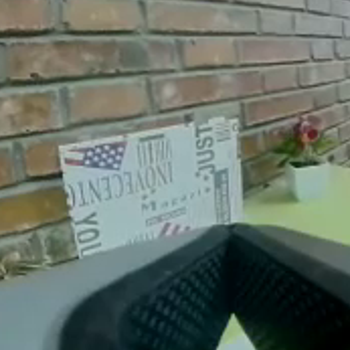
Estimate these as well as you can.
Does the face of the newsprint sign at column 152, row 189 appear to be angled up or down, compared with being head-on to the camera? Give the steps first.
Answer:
Normal (right, down, forward): (0.46, 0.26, -0.85)
Result: down
